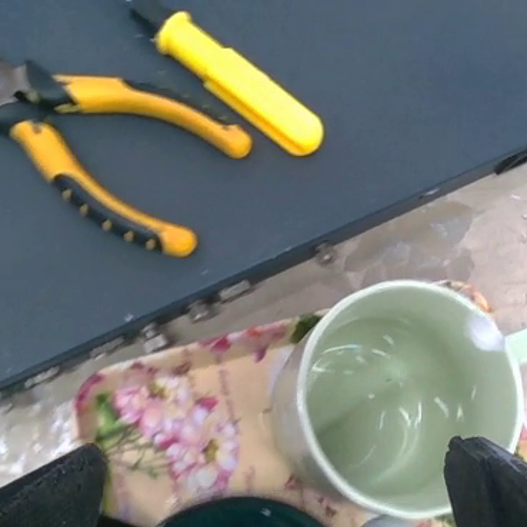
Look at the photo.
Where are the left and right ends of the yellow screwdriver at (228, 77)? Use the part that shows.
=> (125, 1) and (320, 144)
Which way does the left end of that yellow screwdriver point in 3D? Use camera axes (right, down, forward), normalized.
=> (-0.81, -0.58, 0.08)
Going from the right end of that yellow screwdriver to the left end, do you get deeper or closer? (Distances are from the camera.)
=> deeper
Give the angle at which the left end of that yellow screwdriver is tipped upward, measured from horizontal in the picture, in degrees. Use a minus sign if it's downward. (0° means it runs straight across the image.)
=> 36
